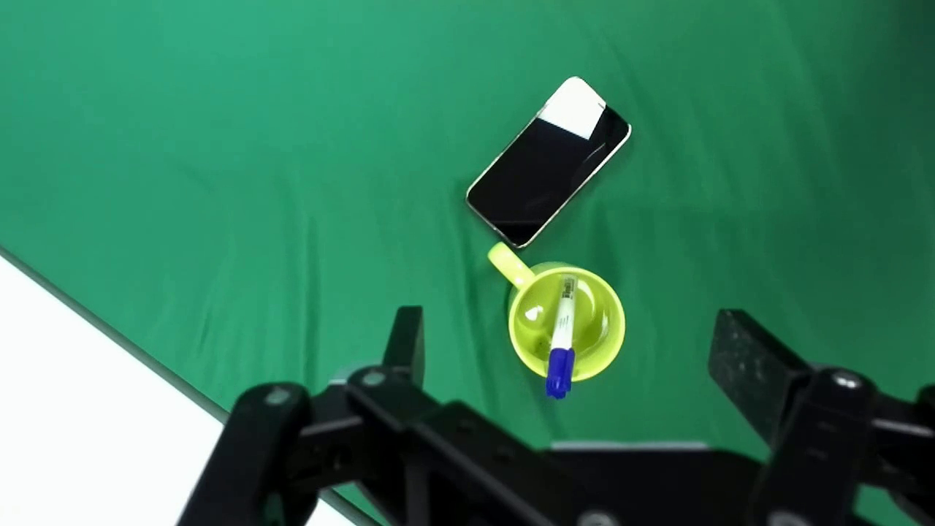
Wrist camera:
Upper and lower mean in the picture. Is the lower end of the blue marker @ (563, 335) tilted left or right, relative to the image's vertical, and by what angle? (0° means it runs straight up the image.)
6° left
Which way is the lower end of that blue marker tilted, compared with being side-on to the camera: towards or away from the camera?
Towards the camera
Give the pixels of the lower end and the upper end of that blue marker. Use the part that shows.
(557, 398) and (569, 274)
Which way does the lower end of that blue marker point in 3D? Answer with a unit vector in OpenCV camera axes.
x=-0.20, y=0.63, z=-0.75
